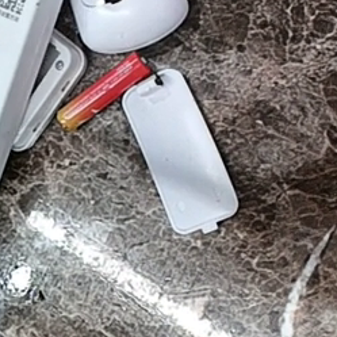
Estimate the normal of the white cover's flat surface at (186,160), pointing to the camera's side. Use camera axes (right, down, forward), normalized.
(-0.28, 0.07, -0.96)

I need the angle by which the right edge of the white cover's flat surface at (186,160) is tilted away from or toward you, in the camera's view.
14 deg toward me.

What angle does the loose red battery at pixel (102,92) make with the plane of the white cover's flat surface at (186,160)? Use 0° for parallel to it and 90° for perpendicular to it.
3 deg.

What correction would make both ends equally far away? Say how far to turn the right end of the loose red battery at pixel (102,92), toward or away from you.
Turn it 15 deg away from me.

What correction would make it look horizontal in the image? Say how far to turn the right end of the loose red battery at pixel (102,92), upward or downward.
Turn it 38 deg downward.

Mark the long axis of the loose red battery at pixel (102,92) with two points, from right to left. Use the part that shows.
(145,60) and (60,124)

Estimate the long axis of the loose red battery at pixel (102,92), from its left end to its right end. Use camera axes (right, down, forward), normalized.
(0.82, -0.52, -0.24)

